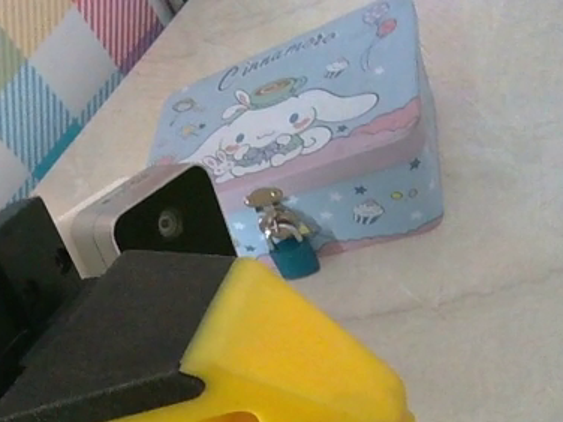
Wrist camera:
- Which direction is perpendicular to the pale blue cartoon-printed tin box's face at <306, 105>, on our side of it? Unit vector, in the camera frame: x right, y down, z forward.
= x=-0.40, y=-0.64, z=-0.66
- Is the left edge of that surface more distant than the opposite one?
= yes
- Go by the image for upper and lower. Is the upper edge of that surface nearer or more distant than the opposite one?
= more distant
